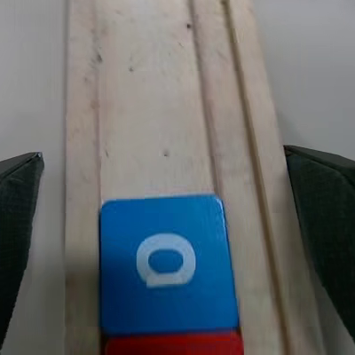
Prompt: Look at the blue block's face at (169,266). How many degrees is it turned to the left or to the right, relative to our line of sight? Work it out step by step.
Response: Normal (right, down, forward): (0.06, -0.29, -0.96)
Result: To the right by 2 degrees

